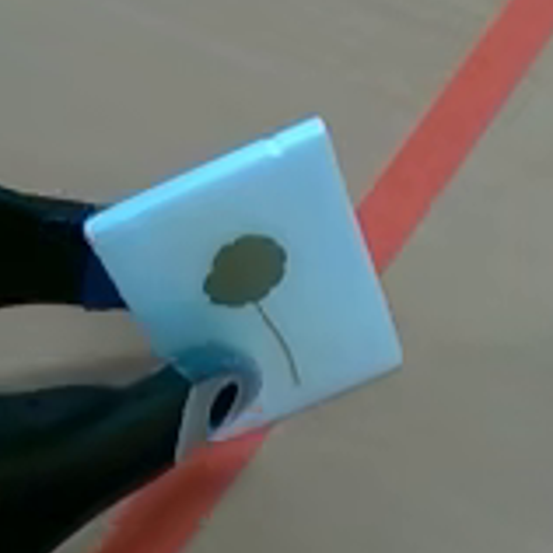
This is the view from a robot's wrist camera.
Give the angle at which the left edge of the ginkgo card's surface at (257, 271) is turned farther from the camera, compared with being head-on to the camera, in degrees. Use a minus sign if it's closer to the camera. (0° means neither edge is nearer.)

-15

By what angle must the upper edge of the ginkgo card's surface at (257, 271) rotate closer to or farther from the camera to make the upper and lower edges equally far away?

turn it 38° farther from the camera

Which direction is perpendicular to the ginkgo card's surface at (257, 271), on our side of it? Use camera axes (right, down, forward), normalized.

(0.22, 0.61, -0.76)

